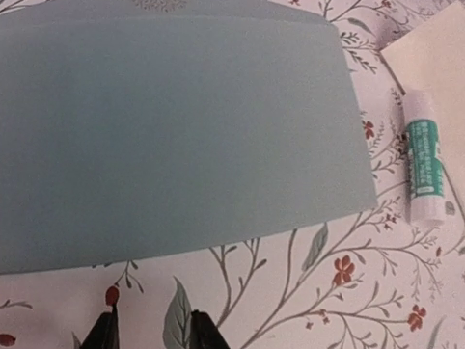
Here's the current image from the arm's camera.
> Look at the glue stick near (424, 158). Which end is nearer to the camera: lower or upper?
Lower
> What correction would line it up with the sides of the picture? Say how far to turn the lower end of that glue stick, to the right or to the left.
Turn it left by 4°
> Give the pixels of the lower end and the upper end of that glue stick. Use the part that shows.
(426, 227) and (416, 90)
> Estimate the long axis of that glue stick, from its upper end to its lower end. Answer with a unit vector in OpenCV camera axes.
[-0.16, 0.93, -0.33]
